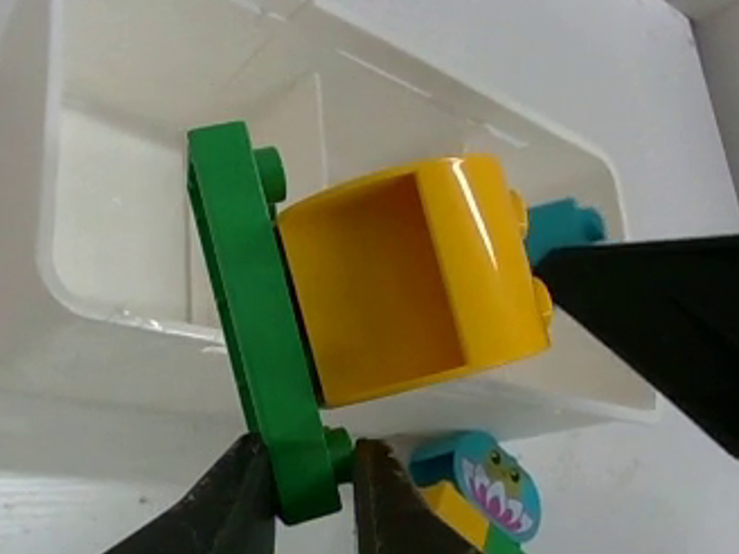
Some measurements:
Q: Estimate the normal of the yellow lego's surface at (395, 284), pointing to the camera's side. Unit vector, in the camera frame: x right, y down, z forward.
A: x=-0.21, y=-0.04, z=-0.98
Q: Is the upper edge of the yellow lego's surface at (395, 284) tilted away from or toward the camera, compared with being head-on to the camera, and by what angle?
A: 2 deg away from the camera
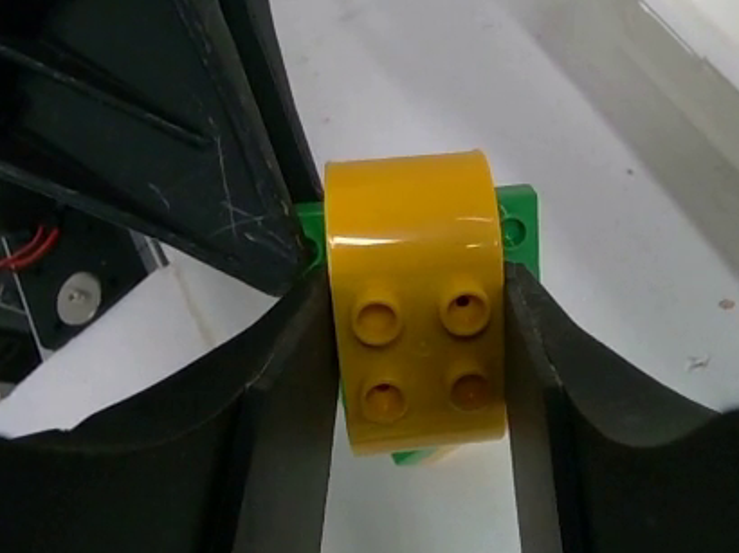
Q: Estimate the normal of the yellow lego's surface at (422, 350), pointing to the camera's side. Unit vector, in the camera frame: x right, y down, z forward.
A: x=-0.05, y=0.30, z=-0.95
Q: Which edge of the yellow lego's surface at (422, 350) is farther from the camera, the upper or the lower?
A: the lower edge
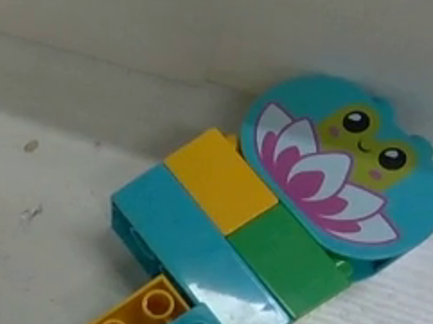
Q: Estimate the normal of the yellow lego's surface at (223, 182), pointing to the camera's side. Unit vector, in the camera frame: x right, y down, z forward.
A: x=0.10, y=-0.38, z=-0.92
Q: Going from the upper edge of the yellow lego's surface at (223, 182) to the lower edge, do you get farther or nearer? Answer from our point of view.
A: nearer
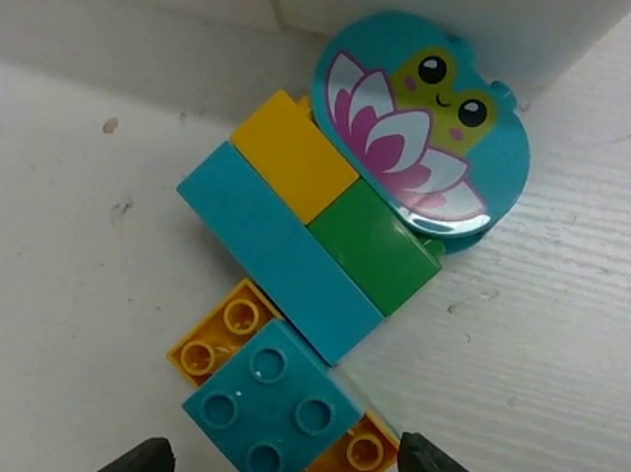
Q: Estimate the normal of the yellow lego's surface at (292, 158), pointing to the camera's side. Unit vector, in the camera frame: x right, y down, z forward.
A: x=-0.08, y=-0.17, z=-0.98
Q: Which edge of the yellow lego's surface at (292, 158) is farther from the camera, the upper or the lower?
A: the upper edge
